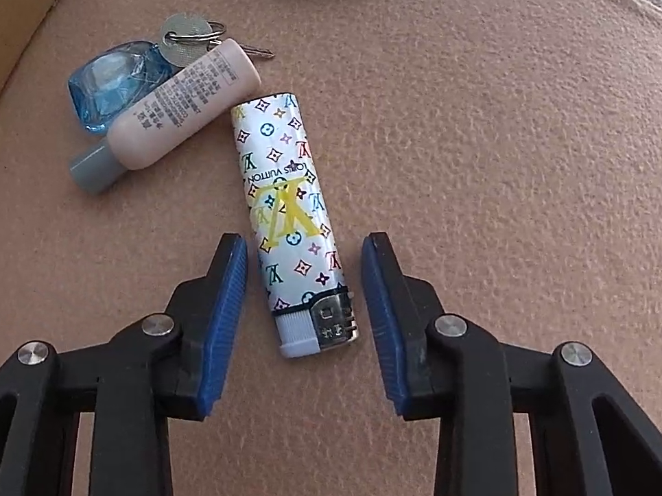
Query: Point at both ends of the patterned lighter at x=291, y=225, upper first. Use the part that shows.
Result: x=263, y=96 and x=320, y=352
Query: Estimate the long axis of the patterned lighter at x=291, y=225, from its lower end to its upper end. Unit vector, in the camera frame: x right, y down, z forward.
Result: x=-0.24, y=-0.96, z=0.14
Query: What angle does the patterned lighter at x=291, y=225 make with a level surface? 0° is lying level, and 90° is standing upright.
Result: 0°
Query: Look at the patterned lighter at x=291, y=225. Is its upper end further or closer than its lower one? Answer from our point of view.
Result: further
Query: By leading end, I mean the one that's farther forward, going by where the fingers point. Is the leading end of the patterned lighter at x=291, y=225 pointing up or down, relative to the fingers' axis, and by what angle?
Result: up by 51°
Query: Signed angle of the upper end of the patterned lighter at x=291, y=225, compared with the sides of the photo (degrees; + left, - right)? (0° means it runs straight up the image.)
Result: 13
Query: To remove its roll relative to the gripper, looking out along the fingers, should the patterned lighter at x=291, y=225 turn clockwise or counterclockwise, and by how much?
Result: turn it clockwise by 16°
